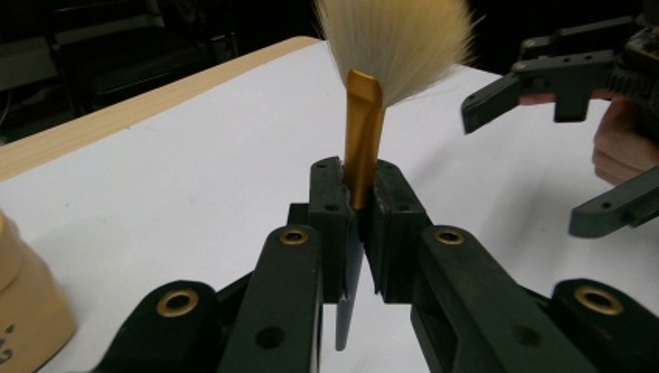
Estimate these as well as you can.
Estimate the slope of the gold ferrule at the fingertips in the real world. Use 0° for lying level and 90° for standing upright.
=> 85 deg.
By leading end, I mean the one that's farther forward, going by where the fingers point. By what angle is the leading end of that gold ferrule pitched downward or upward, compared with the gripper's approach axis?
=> 72 deg down.
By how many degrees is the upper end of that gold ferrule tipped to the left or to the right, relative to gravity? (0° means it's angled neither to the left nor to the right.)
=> 2 deg left.
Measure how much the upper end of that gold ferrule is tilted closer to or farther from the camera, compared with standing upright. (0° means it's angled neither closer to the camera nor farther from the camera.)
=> 5 deg farther.
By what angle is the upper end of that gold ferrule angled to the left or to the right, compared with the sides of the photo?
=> 5 deg right.
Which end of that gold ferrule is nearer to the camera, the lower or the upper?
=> Upper.
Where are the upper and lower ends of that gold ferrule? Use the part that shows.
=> (368,71) and (356,209)
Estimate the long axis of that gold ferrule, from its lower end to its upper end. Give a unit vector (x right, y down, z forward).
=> (0.02, -0.81, -0.59)
